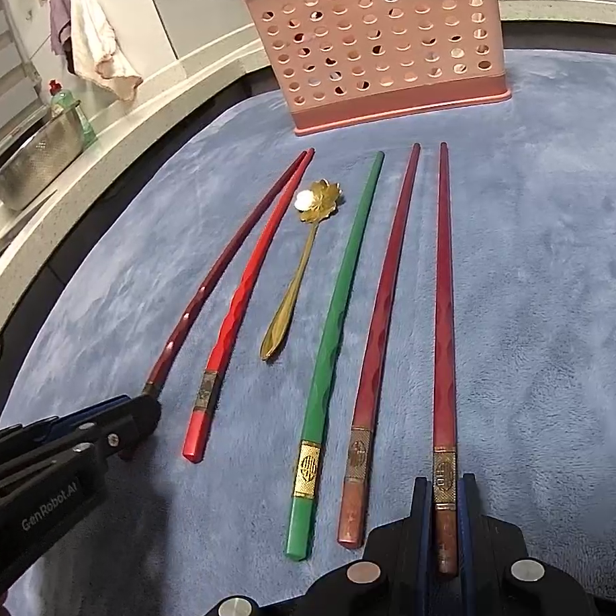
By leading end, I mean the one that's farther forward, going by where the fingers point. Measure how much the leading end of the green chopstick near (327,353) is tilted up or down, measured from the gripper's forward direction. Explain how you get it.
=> Ends: upper (381,151); lower (296,560)
Axis, lower to upper (right, down, forward): [0.21, -0.74, 0.63]
Fingers: [0.32, -0.07, 0.94]
Result: 44° up
